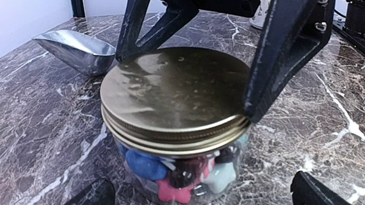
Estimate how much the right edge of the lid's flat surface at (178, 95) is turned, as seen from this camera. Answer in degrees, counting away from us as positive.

-7

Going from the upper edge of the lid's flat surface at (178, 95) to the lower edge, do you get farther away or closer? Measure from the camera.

Closer.

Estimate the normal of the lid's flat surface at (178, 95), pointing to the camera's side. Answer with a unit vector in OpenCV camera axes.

x=-0.07, y=-0.78, z=-0.63

